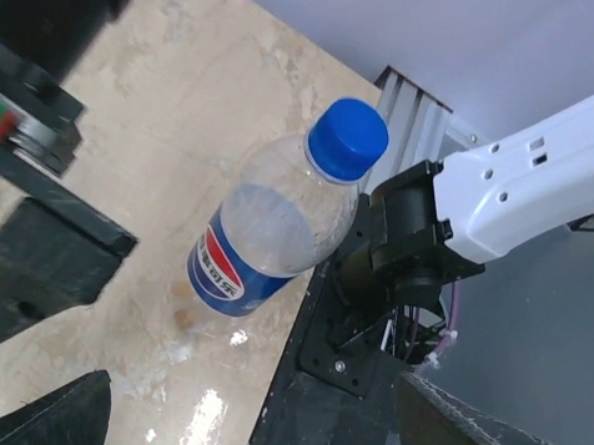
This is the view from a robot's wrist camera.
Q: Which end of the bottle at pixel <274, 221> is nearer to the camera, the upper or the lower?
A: The upper end
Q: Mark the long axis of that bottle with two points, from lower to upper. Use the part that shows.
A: <181, 329> and <373, 108>
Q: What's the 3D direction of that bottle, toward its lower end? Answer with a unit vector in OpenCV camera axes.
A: [-0.49, 0.51, 0.70]
